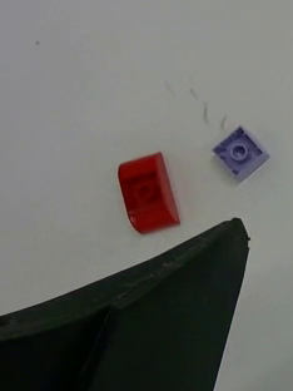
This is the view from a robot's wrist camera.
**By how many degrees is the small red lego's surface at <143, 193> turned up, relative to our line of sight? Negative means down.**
4

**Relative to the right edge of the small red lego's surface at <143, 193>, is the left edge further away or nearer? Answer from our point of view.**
Further away.

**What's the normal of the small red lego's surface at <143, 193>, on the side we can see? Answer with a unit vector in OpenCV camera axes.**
x=-0.34, y=-0.06, z=-0.94

